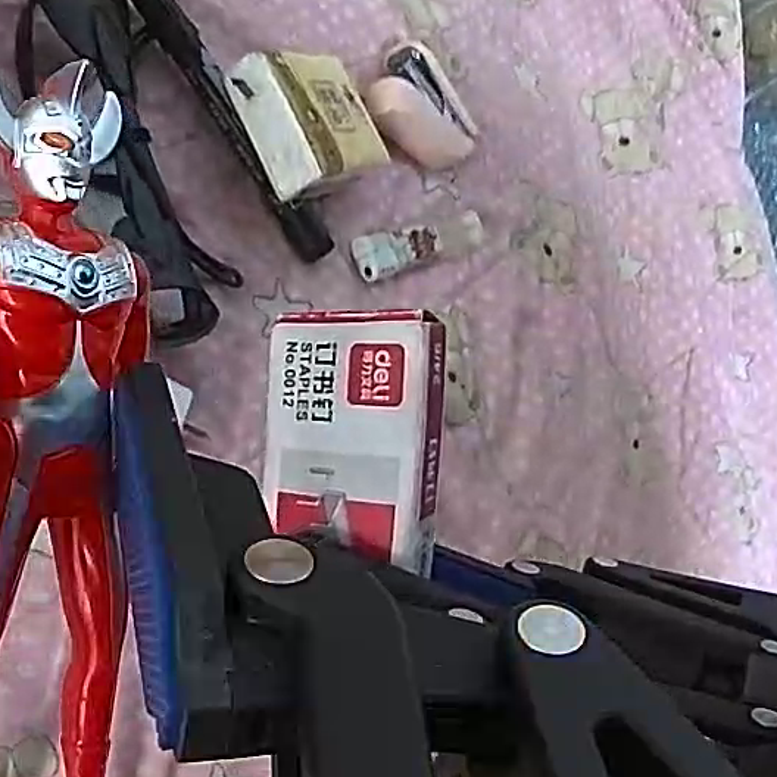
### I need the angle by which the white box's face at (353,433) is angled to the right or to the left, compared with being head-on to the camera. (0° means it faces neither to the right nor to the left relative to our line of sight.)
left by 26°

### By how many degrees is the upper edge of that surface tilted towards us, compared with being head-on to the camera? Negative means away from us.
5

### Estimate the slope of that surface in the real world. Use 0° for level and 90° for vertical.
68°

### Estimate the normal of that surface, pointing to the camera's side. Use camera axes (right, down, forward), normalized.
x=-0.40, y=0.04, z=-0.92

